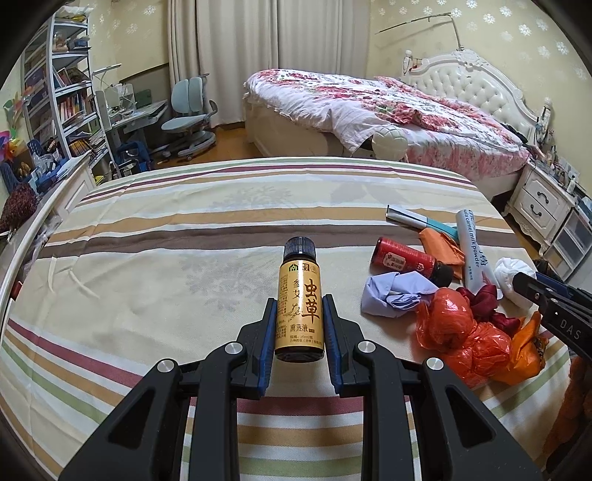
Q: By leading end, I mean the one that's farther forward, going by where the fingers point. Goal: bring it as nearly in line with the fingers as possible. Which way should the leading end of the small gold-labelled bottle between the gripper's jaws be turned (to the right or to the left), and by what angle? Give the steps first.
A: Ends: upper column 301, row 236; lower column 299, row 363
Axis, lower to upper (right, down, forward): (0.02, -0.74, 0.68)
Fingers: (0.00, -0.23, 0.97)
Result: turn it 1 deg left
